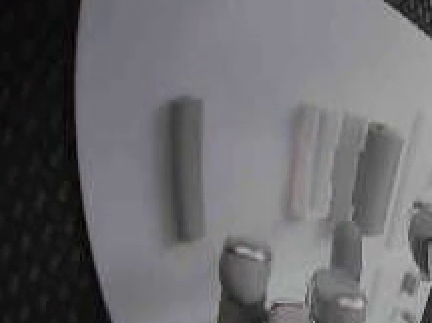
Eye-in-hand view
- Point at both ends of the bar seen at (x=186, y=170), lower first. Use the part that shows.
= (x=191, y=241) and (x=185, y=97)
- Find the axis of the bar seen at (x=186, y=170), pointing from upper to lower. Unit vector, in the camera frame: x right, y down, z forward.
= [0.03, 0.96, 0.27]
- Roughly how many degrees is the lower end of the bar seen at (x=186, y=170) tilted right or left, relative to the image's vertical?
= right by 3°
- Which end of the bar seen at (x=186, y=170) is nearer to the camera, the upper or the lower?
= the upper end
